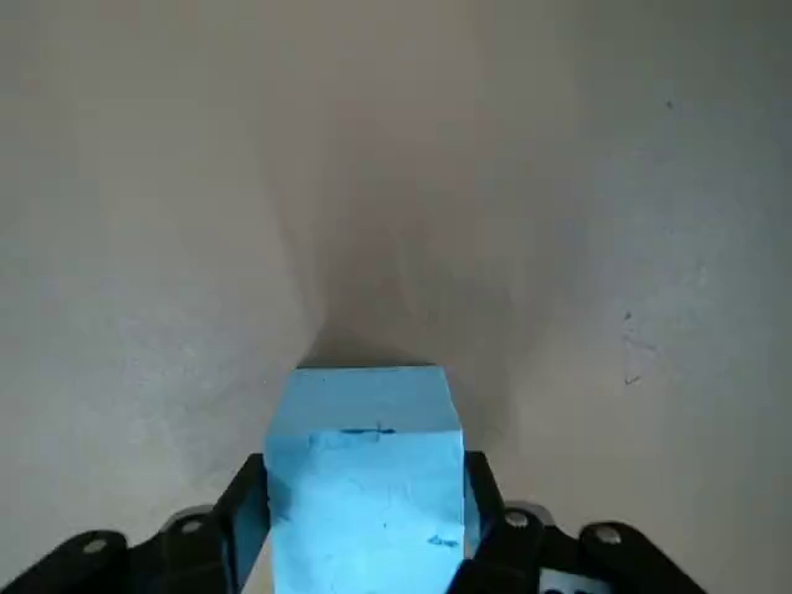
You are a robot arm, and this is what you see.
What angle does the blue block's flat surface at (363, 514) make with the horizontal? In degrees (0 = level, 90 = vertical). 7 deg
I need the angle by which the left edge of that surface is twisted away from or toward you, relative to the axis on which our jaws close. 3 deg toward
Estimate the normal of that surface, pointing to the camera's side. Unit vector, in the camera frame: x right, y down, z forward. x=0.04, y=0.06, z=-1.00
